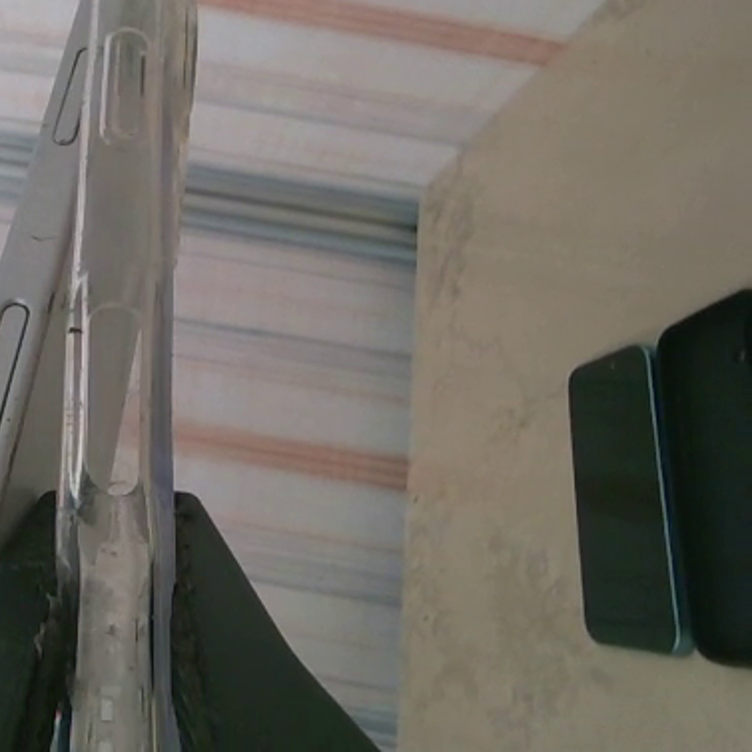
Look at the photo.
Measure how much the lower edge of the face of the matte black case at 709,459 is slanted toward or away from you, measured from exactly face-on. toward by 8 deg
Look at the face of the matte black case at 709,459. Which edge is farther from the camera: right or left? left
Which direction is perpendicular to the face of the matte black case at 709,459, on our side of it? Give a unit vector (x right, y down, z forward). [-0.93, -0.14, -0.34]
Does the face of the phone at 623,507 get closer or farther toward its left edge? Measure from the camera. farther
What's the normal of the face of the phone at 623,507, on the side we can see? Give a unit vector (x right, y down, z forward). [-0.94, -0.13, -0.31]
